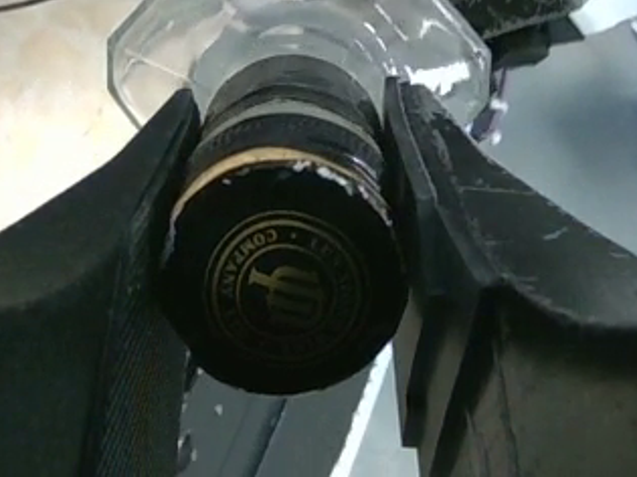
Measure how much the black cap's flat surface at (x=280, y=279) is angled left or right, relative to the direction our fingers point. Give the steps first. Normal (right, down, forward): x=0.01, y=0.42, z=-0.91
Fingers: x=-0.01, y=-0.91, z=0.41
Result: 1° left
